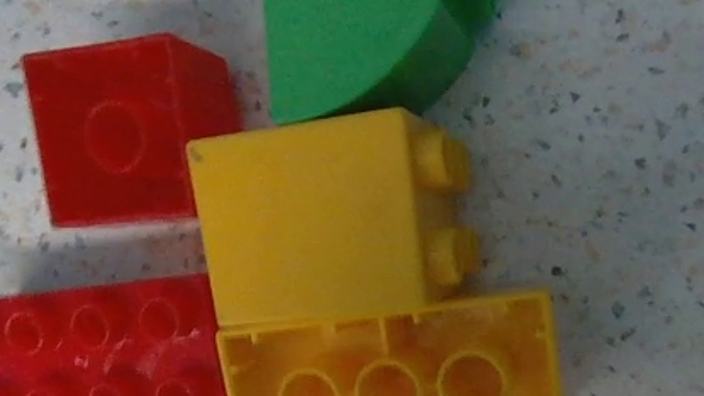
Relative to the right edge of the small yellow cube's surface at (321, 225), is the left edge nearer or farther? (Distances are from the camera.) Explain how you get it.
Normal (right, down, forward): (-0.33, -0.03, -0.94)
Result: farther

